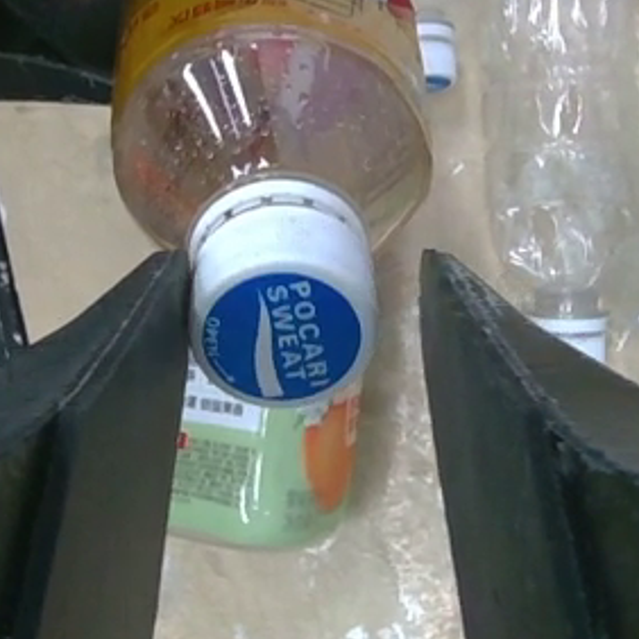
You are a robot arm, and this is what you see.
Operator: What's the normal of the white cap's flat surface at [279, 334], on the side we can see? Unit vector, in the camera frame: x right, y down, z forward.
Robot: x=0.05, y=0.51, z=-0.86
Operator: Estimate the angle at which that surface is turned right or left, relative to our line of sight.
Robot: 1° right
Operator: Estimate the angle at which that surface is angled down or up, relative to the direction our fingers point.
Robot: 29° up
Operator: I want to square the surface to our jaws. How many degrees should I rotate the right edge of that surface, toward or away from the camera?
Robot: turn it 3° toward the camera
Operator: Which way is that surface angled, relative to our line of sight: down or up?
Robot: down
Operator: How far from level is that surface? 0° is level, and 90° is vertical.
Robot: 38°
